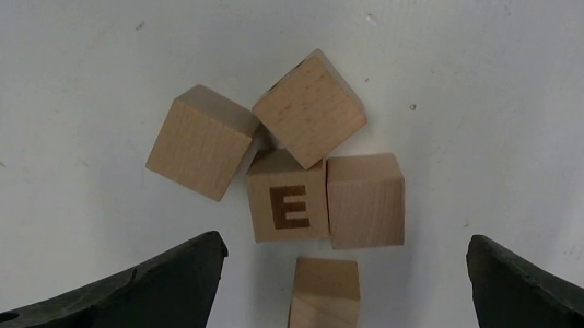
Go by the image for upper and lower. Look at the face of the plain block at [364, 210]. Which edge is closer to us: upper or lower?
upper
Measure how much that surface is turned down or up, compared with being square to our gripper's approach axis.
up by 27 deg
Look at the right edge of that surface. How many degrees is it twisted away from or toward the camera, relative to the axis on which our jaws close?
away by 6 deg
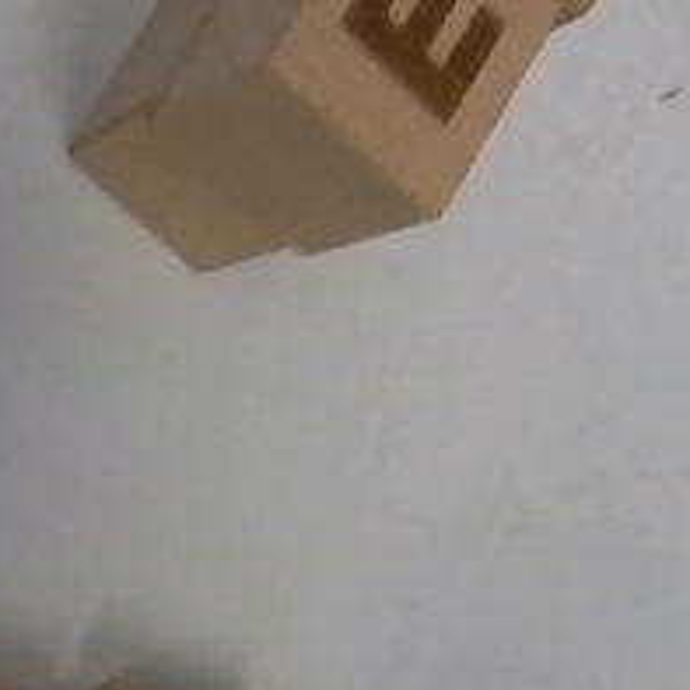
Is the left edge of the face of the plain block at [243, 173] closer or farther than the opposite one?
farther
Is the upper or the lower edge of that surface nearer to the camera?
upper
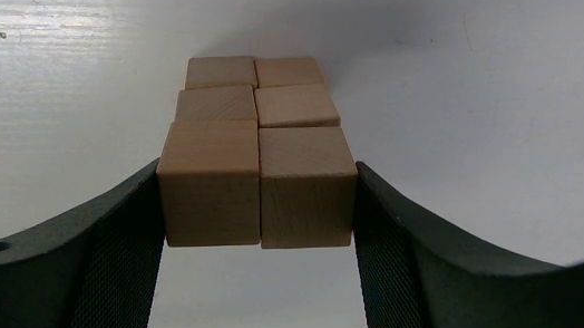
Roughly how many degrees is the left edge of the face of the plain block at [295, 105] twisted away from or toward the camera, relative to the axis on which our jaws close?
away by 1 deg
